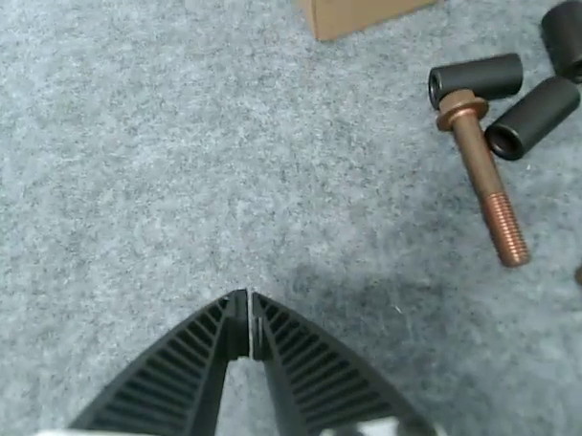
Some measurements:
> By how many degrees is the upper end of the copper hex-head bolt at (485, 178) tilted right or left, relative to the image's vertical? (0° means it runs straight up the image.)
19 degrees left
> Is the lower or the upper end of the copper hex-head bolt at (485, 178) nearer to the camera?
The lower end
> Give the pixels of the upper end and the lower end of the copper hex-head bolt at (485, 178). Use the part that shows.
(454, 91) and (516, 266)
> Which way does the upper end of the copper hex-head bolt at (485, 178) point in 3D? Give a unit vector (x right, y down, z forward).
[-0.15, -0.92, 0.37]
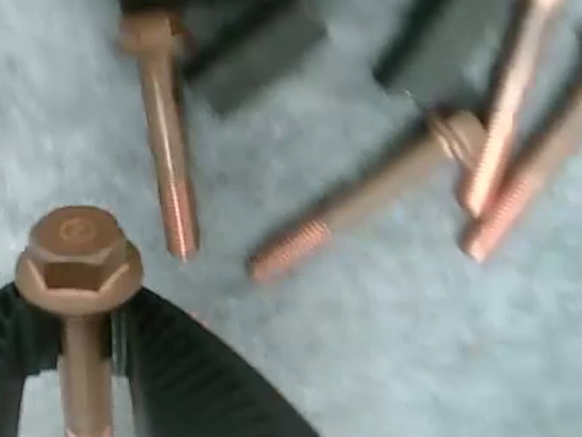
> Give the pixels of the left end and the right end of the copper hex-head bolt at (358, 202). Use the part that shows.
(250, 274) and (478, 120)
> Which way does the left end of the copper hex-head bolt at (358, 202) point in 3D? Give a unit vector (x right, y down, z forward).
[-0.80, 0.58, 0.14]
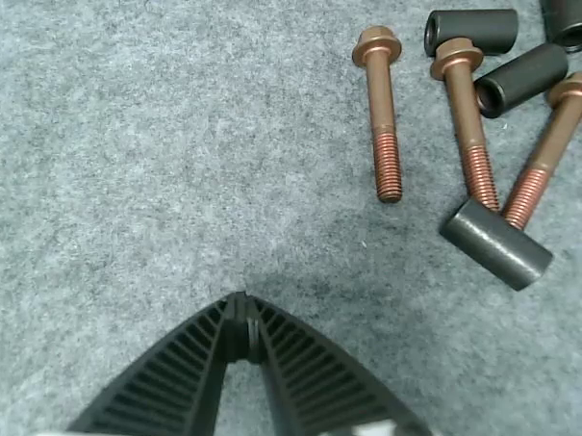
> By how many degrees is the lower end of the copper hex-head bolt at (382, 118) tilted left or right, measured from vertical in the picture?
5 degrees right
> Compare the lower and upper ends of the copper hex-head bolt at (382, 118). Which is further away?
The upper end
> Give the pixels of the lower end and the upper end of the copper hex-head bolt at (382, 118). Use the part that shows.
(391, 202) and (374, 26)
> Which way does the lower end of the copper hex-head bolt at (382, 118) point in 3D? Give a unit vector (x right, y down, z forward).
[0.03, 0.95, -0.30]
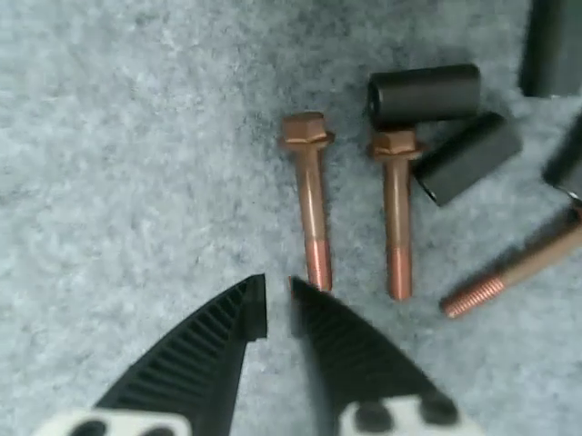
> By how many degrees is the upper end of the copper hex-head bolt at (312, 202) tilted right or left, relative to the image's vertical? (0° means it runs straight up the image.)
6 degrees left
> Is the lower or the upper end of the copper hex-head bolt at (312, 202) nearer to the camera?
The upper end
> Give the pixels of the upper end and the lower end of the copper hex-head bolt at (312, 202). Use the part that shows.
(303, 112) and (321, 291)
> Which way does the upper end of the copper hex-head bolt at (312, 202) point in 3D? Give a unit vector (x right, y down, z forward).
[-0.11, -0.89, -0.44]
